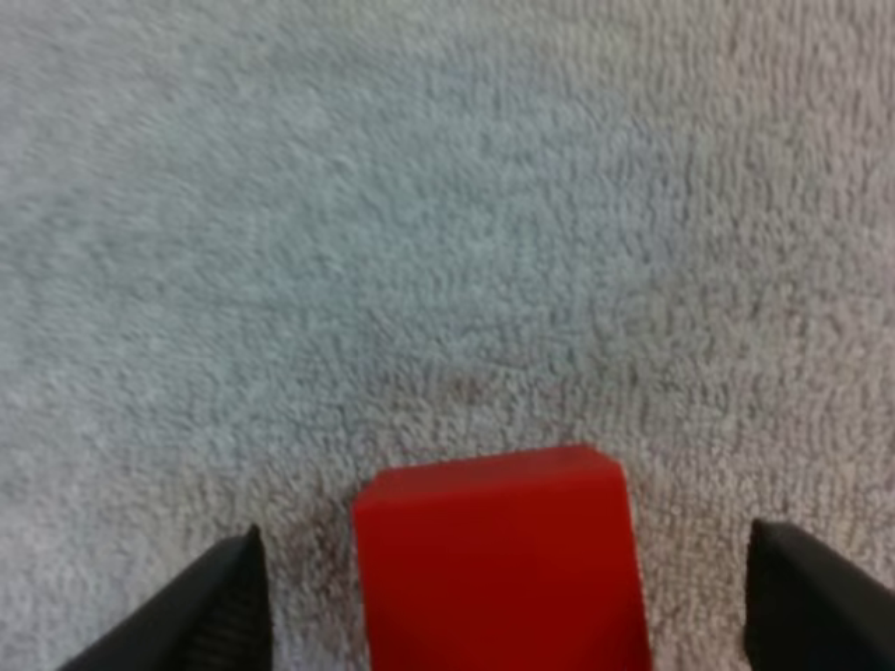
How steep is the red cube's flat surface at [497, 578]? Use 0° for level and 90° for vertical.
3°
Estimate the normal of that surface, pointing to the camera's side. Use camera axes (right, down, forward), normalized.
[-0.02, -0.04, -1.00]
